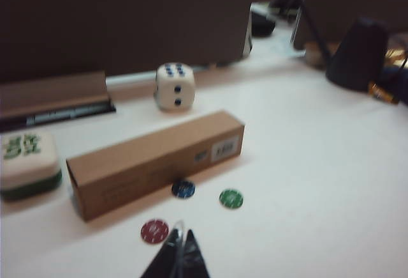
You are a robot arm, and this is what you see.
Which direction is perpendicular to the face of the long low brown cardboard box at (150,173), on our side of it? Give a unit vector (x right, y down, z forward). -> (0.57, 0.48, -0.67)
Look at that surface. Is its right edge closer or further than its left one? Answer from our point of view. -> further
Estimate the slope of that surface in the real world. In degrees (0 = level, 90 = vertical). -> 86 degrees
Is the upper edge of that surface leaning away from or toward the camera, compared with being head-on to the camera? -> toward
